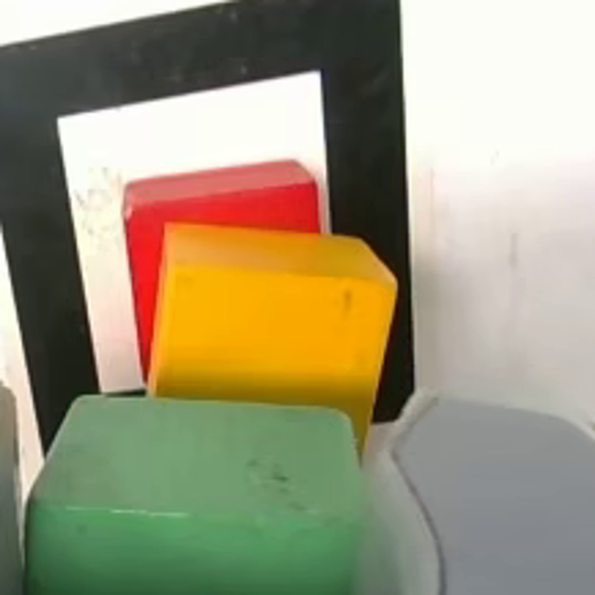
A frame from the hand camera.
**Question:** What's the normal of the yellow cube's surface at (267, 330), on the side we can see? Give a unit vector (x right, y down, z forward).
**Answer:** [0.10, 0.12, -0.99]

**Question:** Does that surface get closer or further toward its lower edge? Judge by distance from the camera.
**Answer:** Further.

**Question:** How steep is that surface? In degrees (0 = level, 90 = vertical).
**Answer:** 8°.

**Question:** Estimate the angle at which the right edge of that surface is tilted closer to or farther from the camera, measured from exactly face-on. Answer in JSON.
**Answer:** {"direction": "farther", "degrees": 4}

